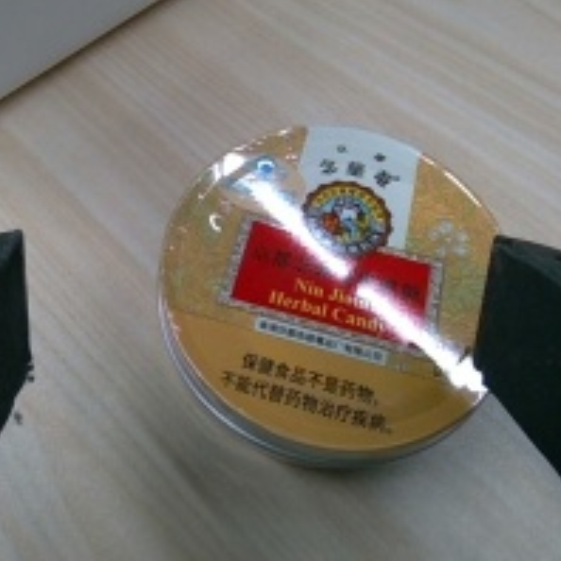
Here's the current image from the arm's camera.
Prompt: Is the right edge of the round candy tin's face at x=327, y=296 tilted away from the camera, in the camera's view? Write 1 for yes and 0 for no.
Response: 1

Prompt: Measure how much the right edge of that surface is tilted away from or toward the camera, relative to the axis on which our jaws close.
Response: 2° toward the camera.

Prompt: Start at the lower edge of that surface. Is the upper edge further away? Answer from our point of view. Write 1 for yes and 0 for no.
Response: 1

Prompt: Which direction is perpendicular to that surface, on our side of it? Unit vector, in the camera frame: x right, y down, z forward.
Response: x=0.10, y=-0.40, z=-0.91

